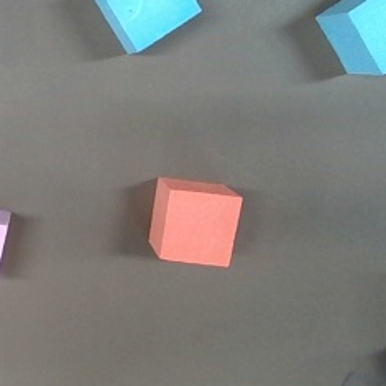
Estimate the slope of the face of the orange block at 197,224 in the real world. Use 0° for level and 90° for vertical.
0 degrees
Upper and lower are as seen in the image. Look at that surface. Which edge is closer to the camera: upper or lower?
The upper edge
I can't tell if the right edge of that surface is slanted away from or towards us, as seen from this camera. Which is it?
Away from us
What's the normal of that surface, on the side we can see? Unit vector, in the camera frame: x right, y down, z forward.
x=0.23, y=0.20, z=-0.95
